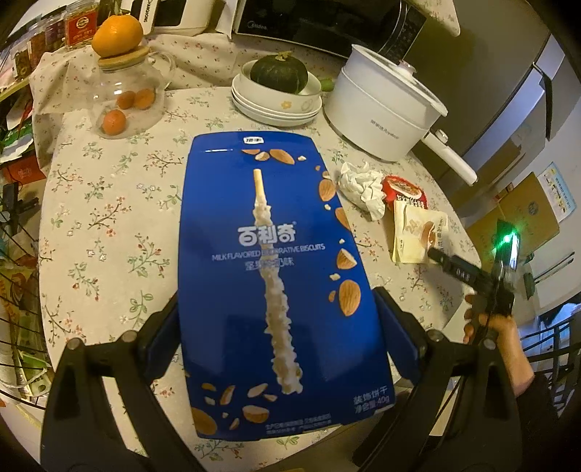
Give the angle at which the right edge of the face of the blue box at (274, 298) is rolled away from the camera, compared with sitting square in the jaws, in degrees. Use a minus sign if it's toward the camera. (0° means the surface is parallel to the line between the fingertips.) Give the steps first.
Normal (right, down, forward): (0.16, -0.48, -0.86)
Line between the fingertips: (1.00, 0.01, 0.06)
Result: 6
